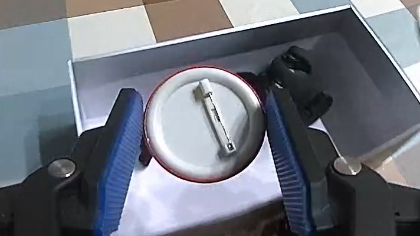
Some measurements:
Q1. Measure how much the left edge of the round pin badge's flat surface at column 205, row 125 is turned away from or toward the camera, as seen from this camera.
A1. toward by 1 degree

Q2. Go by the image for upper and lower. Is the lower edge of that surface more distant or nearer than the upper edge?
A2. nearer

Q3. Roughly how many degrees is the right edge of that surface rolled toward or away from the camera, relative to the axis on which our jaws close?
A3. 0 degrees

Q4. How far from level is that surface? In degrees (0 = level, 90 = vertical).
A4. 14 degrees

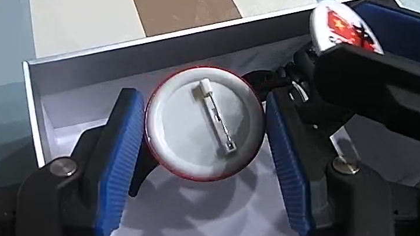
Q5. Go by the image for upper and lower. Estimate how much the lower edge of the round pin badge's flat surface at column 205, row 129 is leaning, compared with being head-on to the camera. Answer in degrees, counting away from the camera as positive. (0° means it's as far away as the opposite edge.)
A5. -7

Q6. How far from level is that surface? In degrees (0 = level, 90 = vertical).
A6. 15 degrees

